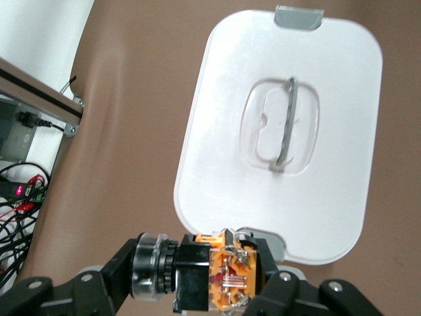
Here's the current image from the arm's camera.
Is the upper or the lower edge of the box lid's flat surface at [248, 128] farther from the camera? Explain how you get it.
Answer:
Normal (right, down, forward): [-0.09, -0.16, -0.98]
Result: upper
